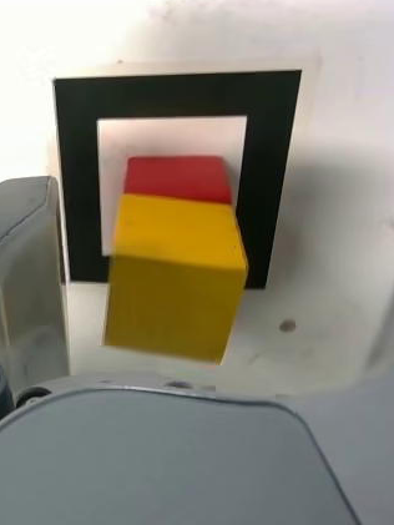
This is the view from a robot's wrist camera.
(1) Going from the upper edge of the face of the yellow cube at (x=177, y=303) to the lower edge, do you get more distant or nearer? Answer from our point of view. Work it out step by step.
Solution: Normal (right, down, forward): (0.03, 0.54, -0.84)
Result: more distant
